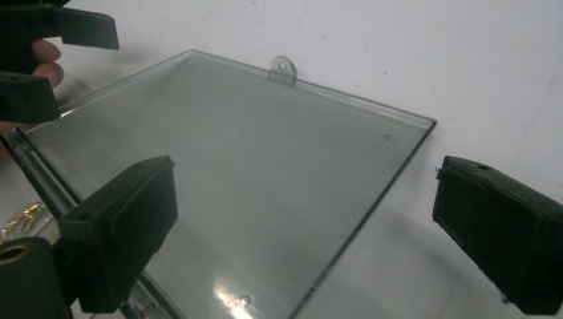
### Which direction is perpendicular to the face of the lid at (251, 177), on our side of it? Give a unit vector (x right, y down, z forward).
[-0.27, -0.54, -0.80]

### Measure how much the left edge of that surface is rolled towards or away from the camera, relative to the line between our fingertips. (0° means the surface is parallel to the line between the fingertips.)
16 degrees away from the camera.

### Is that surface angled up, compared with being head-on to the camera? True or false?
True.

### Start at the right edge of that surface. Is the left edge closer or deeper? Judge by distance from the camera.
Deeper.

